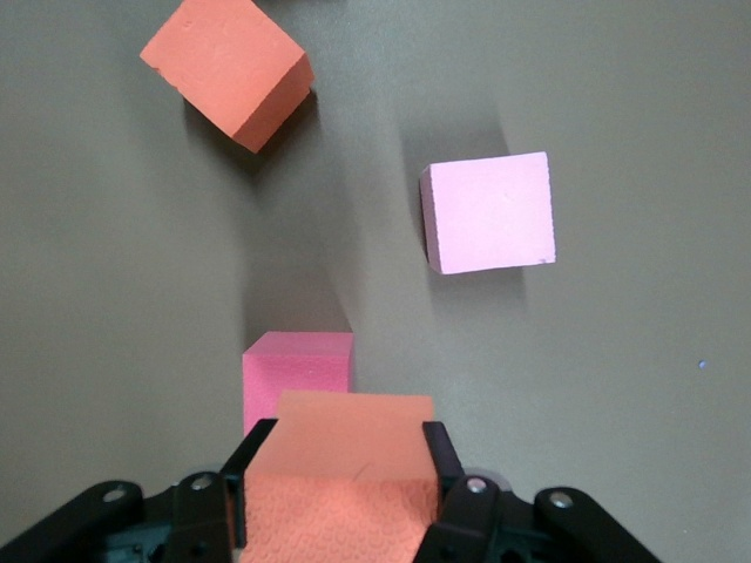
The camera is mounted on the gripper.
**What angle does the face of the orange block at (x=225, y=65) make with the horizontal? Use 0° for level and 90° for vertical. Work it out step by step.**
Normal (right, down, forward): [0.02, 0.11, -0.99]
Up: [0.01, 0.12, -0.99]
Result: 1 degree.

